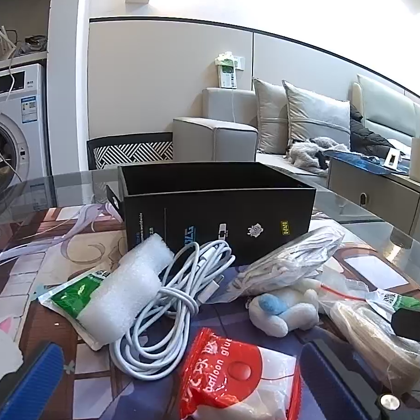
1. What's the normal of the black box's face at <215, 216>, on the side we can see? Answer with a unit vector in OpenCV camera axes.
(0.33, 0.33, -0.88)
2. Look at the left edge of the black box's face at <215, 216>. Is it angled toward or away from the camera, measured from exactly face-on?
toward
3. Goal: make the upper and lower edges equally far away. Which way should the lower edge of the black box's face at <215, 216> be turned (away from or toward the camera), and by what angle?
turn it 22 degrees toward the camera
